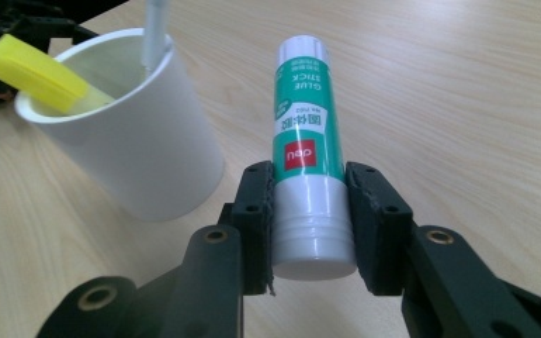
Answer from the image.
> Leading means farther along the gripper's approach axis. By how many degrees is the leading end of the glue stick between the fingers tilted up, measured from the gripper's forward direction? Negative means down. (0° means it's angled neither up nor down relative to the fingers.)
39
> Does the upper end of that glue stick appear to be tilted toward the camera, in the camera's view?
no
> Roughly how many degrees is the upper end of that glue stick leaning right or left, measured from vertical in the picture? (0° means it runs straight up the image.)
3° left
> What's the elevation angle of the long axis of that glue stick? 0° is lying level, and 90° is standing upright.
6°
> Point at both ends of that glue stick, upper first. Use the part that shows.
<300, 36> and <314, 278>
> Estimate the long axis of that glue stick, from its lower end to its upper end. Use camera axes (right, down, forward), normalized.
[0.02, -0.84, 0.54]
